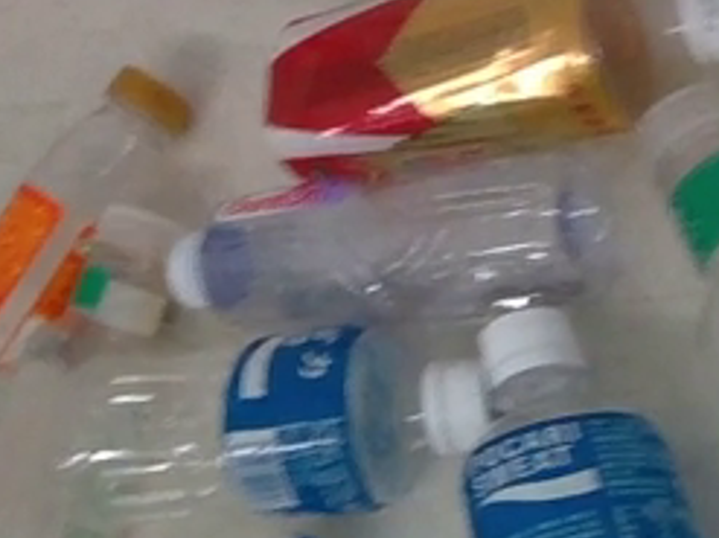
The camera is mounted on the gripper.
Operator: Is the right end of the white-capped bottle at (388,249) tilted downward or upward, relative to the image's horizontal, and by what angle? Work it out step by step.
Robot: Ends: right (608,223); left (169,275)
Result: 7 deg up
